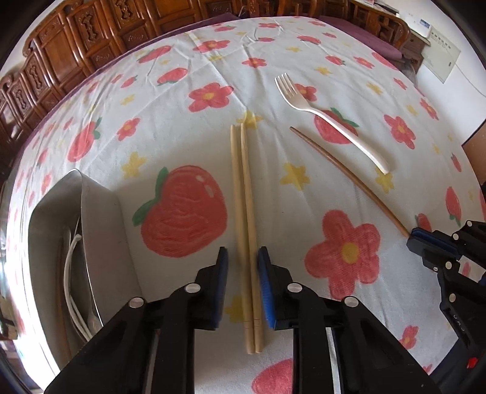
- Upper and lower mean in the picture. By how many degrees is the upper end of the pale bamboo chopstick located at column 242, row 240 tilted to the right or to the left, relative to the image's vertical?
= 4 deg left
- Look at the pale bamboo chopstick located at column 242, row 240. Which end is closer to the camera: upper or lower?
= Lower
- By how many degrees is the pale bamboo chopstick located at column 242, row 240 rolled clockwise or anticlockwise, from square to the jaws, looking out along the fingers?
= 5 deg anticlockwise
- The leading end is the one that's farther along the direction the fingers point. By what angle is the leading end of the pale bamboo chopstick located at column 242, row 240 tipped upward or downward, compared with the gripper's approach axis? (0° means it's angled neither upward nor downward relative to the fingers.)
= 56 deg up
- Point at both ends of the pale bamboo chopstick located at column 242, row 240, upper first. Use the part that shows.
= column 234, row 124 and column 251, row 353
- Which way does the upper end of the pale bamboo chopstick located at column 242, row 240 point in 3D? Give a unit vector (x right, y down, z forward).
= (-0.07, -0.93, 0.37)
